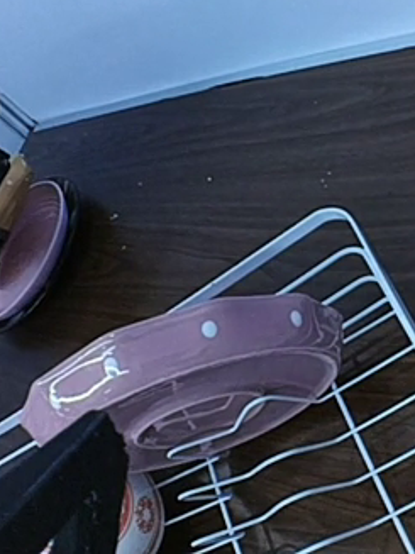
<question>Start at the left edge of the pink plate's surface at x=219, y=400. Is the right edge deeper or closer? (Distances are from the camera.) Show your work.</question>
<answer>Normal (right, down, forward): x=0.27, y=0.80, z=-0.53
Result: Deeper.</answer>
